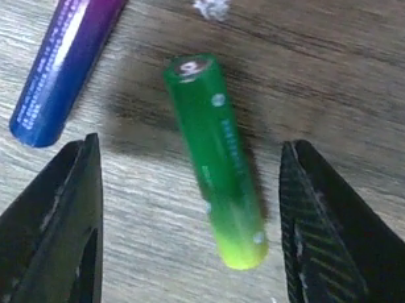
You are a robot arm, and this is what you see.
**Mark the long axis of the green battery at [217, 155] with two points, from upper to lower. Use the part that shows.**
[186, 55] and [251, 268]

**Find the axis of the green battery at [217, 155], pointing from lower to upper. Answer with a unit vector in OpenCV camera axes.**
x=-0.27, y=-0.82, z=-0.51

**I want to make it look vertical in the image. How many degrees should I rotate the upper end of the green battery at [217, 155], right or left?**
Turn it right by 17 degrees

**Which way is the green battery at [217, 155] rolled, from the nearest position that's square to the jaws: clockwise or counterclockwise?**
Counterclockwise

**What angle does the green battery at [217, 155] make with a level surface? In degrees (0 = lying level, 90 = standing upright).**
2 degrees

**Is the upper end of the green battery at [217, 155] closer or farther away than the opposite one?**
Closer

